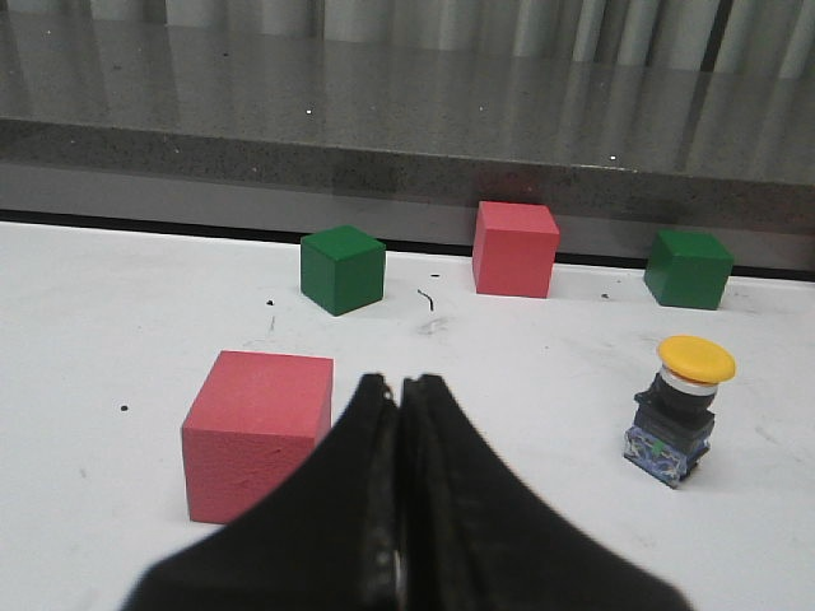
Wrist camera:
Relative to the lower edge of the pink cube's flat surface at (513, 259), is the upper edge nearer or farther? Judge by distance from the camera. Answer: Nearer
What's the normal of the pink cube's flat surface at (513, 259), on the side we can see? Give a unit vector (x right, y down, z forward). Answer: (-0.03, 0.51, -0.86)
